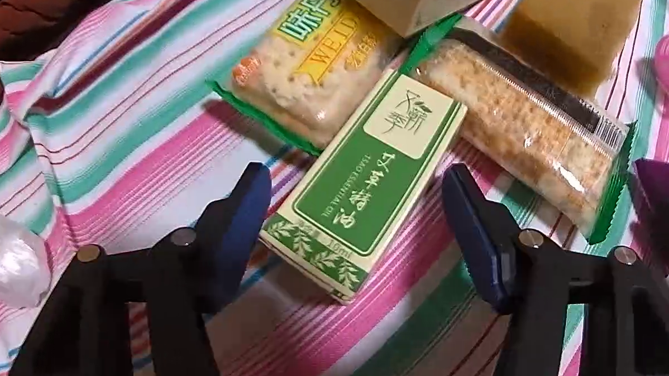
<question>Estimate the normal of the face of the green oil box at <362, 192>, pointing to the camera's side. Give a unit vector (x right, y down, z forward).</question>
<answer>[-0.05, -0.31, -0.95]</answer>
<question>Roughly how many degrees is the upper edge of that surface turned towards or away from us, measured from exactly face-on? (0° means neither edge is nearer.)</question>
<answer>away from us by 17 degrees</answer>
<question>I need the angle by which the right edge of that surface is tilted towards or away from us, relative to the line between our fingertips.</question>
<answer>towards us by 1 degree</answer>
